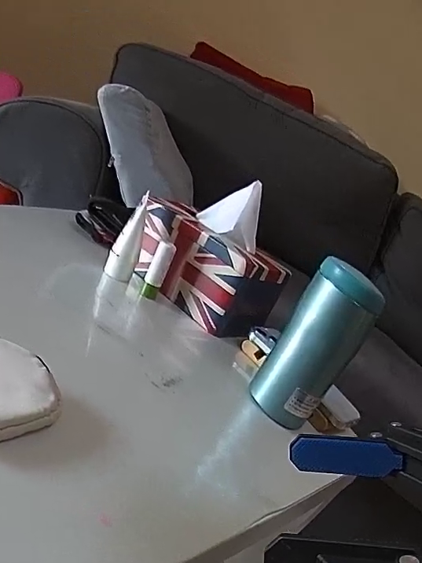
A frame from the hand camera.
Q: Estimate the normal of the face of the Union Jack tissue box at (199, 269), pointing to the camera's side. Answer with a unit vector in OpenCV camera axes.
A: (-0.54, -0.01, -0.84)
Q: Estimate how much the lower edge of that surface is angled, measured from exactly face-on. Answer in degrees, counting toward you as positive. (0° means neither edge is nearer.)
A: 2
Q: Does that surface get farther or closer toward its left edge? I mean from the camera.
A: farther
